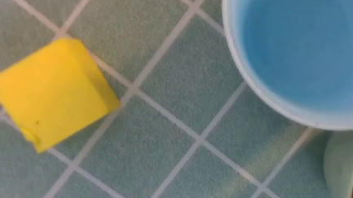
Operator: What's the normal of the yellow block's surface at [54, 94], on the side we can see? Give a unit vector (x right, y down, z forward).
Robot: [-0.06, 0.06, -1.00]
